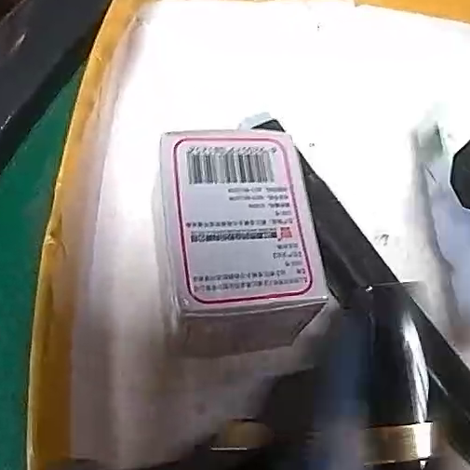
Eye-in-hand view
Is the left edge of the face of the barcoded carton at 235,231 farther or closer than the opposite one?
closer

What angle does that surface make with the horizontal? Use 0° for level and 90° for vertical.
3°

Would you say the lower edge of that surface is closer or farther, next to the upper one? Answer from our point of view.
closer

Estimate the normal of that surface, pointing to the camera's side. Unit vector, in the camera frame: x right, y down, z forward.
[0.17, -0.40, -0.90]

